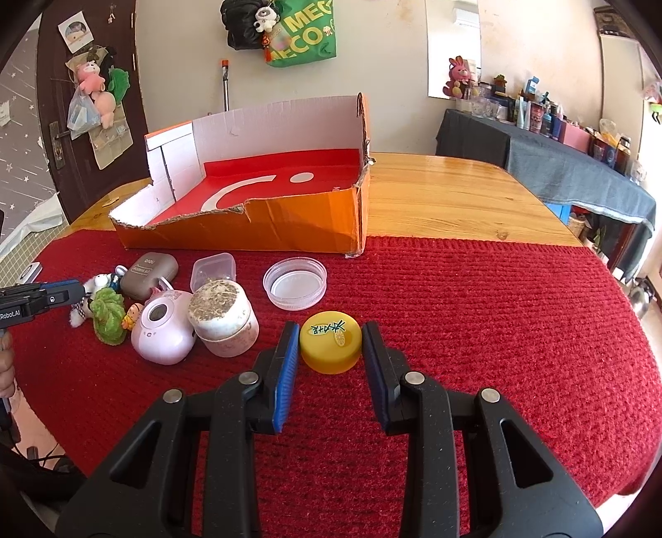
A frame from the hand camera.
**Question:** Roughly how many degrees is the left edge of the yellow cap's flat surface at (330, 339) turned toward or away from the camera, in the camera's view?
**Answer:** away by 6°

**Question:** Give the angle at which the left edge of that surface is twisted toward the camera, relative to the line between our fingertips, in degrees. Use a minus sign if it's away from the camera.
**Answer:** -6

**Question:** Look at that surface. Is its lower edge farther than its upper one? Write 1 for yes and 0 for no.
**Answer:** 0

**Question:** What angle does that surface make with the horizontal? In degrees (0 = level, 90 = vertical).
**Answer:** 13°

